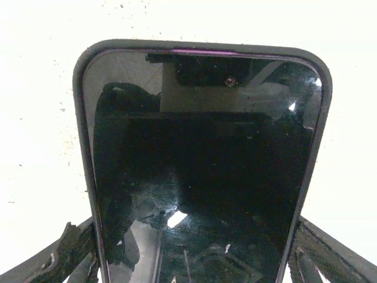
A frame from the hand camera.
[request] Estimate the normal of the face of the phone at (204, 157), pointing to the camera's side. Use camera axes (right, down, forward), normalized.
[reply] x=0.00, y=0.33, z=-0.94
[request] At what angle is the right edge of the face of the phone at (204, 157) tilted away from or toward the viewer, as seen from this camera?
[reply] away by 4°
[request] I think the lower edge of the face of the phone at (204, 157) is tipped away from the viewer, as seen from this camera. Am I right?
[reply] yes
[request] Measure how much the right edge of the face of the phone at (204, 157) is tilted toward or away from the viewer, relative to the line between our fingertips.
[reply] away by 1°
